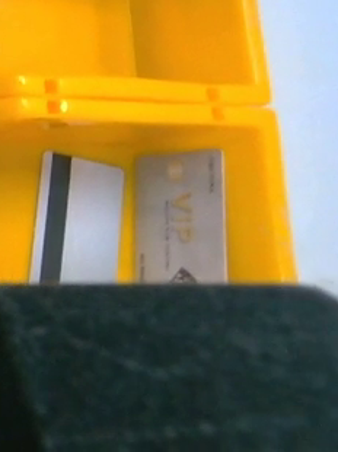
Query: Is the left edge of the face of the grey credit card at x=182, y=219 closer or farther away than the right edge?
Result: farther away
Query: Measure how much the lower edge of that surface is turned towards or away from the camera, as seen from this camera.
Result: towards the camera by 4°
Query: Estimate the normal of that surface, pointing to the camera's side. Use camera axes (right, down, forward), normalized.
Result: x=-0.64, y=-0.06, z=-0.77
